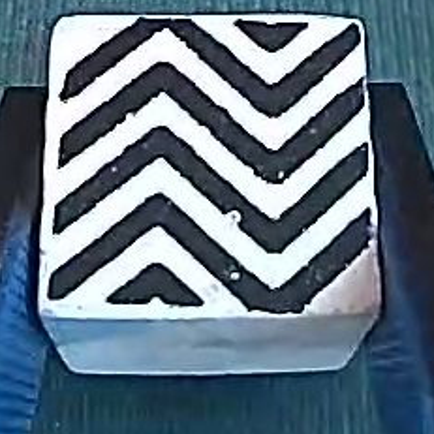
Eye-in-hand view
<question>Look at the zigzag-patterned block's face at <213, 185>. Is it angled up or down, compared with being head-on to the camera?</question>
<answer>Up.</answer>
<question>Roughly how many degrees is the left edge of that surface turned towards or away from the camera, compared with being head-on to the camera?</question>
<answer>Towards by 2°.</answer>
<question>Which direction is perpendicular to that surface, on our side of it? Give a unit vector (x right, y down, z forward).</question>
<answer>x=0.04, y=-0.33, z=-0.94</answer>
